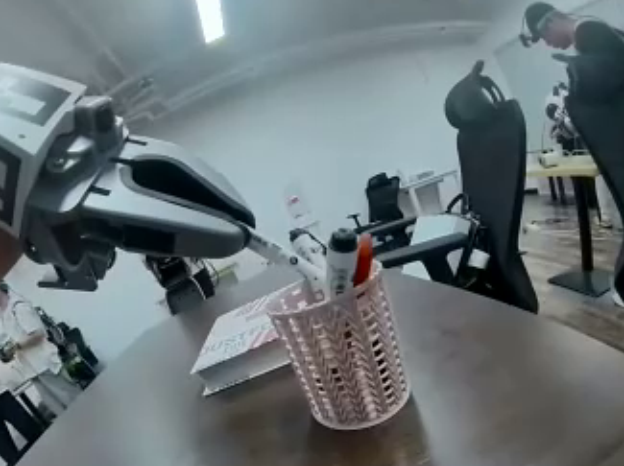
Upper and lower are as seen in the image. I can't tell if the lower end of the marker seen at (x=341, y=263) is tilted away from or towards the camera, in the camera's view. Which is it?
Away from the camera
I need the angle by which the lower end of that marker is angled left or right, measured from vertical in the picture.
8 degrees left
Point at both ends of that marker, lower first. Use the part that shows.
(x=336, y=297) and (x=346, y=228)
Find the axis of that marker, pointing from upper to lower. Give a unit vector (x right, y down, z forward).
x=-0.05, y=0.91, z=0.41
